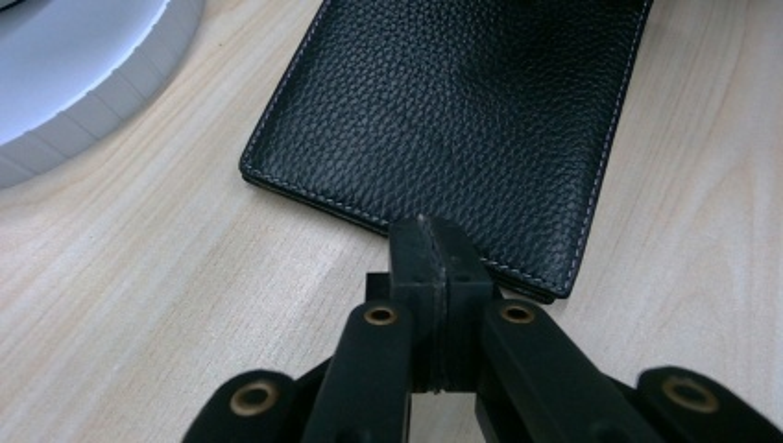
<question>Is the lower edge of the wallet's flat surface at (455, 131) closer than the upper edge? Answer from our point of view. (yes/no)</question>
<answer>yes</answer>
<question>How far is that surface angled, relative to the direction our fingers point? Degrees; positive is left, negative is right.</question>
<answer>1</answer>
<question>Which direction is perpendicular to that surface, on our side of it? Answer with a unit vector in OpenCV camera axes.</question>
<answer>[-0.01, -0.30, -0.95]</answer>
